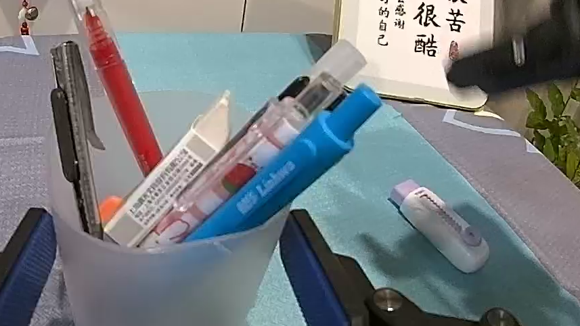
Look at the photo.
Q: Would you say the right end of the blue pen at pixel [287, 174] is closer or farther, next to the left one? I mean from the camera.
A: Closer
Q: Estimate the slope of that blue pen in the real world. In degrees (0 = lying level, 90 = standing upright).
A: 55°
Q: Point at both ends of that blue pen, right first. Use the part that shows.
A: [375, 93] and [194, 249]
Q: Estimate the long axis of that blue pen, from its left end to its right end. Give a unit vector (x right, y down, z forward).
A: (0.73, -0.63, -0.28)
